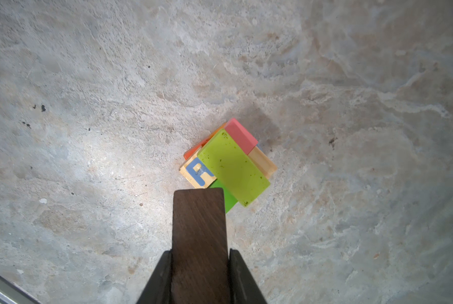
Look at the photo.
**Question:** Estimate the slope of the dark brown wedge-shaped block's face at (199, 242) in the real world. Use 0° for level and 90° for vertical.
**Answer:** 49 degrees

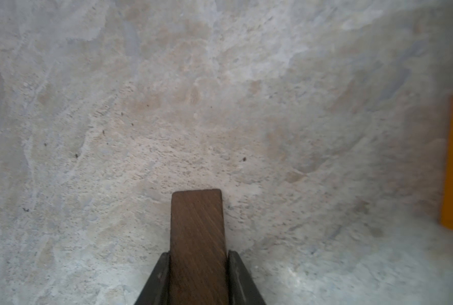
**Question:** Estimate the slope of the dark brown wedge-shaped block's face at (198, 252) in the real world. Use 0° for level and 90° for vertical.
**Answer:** 27 degrees

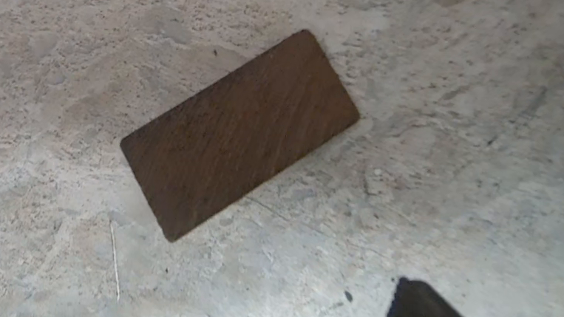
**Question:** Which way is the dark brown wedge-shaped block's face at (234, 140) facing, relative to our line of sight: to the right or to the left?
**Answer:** left

